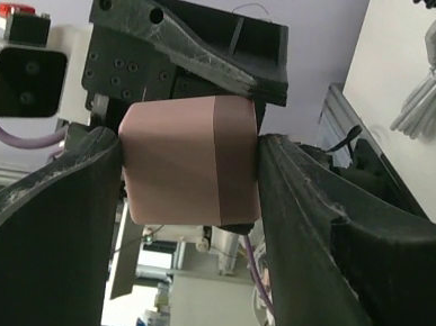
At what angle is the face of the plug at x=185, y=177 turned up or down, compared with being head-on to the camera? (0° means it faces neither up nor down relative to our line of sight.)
31 degrees down
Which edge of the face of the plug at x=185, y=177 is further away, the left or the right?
left
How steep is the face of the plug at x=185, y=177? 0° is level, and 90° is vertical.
82 degrees
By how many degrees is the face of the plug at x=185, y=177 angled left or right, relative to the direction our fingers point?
10 degrees left
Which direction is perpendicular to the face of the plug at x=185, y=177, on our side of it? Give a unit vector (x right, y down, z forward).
x=-0.11, y=0.48, z=-0.87
